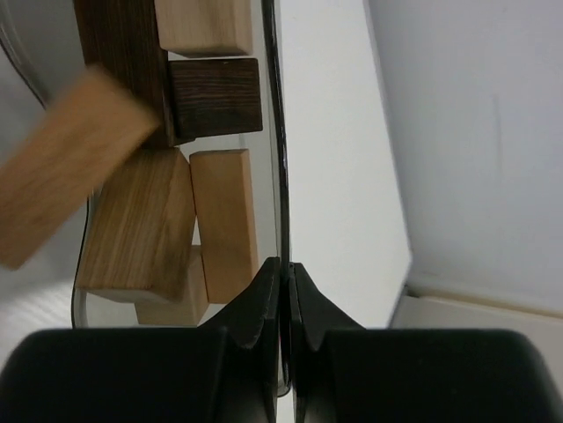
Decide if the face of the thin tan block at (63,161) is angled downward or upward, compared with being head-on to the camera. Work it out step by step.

Normal (right, down, forward): x=0.36, y=0.28, z=-0.89
Result: Down.

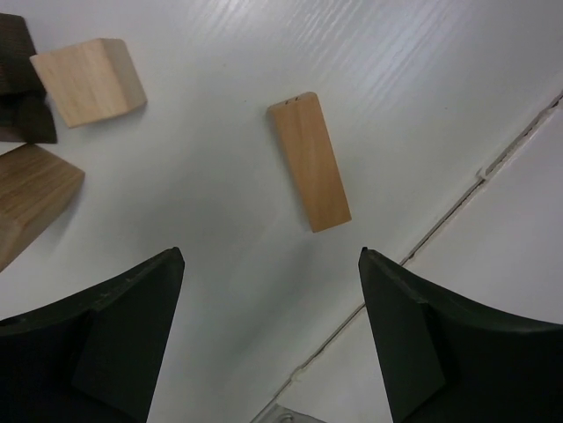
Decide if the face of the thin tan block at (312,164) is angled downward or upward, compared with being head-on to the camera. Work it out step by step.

Normal (right, down, forward): x=0.10, y=0.44, z=-0.89
Result: Down.

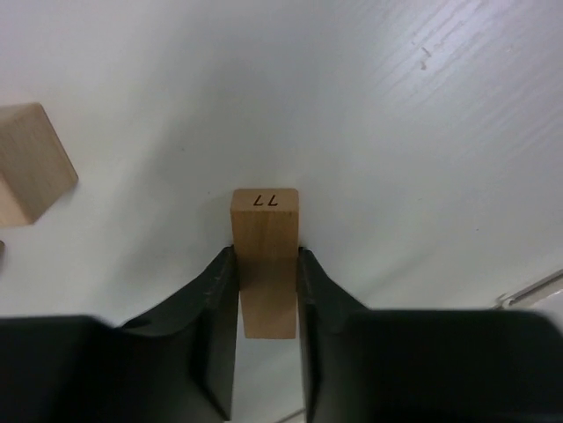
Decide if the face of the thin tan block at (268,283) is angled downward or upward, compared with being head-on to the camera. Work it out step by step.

Normal (right, down, forward): x=-0.07, y=0.52, z=-0.85
Result: Down.

